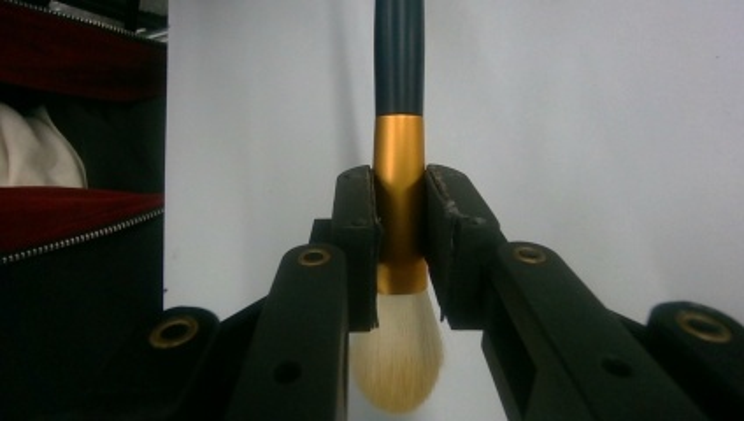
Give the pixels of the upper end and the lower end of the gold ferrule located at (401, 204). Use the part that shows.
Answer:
(398, 115) and (403, 293)
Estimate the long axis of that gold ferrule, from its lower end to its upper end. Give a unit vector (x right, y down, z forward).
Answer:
[-0.04, -0.98, -0.19]
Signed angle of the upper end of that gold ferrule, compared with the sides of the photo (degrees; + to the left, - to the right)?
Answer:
1
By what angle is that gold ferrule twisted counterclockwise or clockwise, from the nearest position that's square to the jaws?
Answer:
CCW by 3°
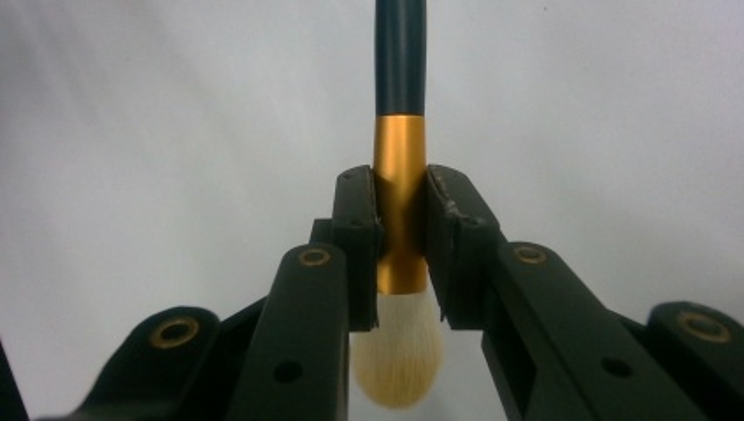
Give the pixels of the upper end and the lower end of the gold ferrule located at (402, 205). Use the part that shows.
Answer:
(400, 115) and (404, 293)
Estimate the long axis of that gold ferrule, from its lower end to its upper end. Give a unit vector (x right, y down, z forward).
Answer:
[-0.05, -0.95, -0.30]
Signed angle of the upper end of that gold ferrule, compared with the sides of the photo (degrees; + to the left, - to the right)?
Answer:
2
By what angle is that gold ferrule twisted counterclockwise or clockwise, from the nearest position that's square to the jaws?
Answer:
CCW by 3°
